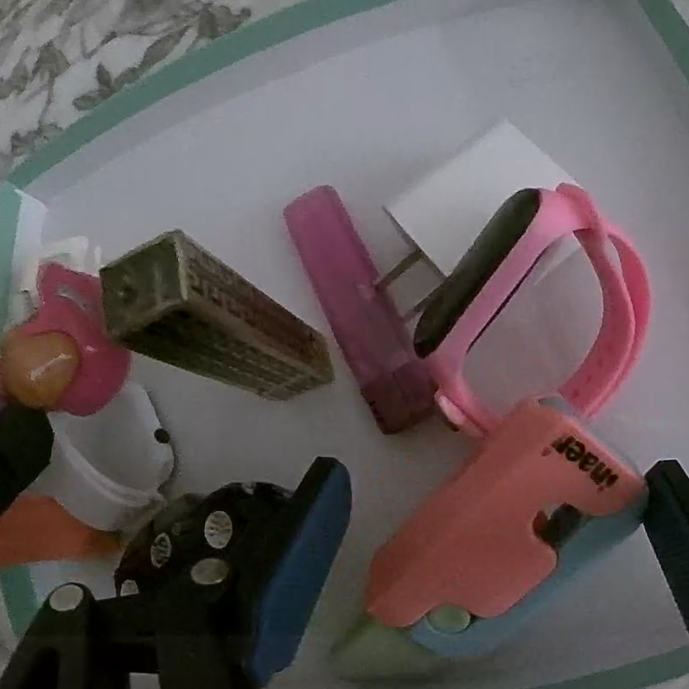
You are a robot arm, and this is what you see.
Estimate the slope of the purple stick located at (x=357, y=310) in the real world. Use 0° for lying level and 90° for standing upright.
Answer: 1°
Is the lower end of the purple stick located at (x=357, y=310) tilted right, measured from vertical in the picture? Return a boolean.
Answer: true
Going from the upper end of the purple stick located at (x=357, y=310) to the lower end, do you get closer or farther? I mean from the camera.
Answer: closer
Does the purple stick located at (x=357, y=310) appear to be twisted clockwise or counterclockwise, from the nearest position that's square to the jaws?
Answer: counterclockwise
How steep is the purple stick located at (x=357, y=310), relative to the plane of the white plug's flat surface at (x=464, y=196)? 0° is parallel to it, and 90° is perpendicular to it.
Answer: 2°
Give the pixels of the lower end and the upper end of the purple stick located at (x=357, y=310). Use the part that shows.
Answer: (x=417, y=424) and (x=301, y=194)
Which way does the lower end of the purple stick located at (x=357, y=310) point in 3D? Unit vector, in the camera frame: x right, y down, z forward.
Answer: (0.41, 0.83, -0.37)
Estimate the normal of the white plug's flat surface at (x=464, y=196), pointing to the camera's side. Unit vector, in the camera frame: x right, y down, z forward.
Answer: (-0.36, -0.19, -0.91)
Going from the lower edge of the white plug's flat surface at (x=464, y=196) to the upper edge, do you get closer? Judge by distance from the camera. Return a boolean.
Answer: false
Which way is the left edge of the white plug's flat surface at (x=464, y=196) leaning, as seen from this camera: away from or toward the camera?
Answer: away from the camera
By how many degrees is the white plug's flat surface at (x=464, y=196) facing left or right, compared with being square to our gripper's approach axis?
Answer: left by 7°
